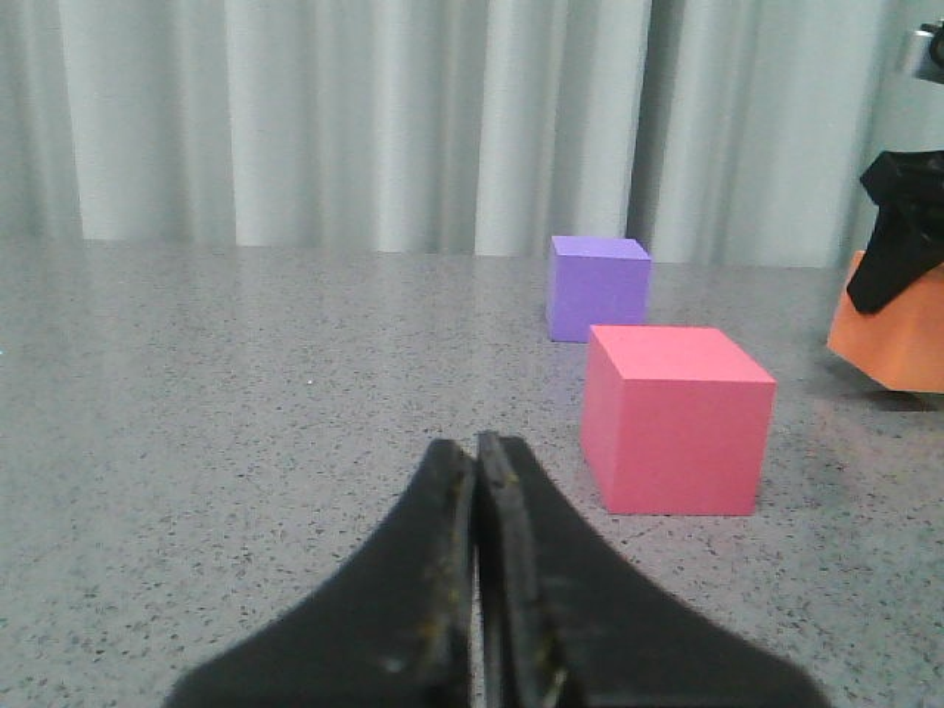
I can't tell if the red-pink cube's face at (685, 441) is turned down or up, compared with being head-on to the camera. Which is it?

Down.

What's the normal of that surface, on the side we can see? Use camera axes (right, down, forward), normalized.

[0.02, 0.38, -0.93]

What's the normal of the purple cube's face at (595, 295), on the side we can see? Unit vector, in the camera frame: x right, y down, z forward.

[-0.03, 0.38, -0.92]

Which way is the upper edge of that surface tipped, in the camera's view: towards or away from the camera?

Towards.

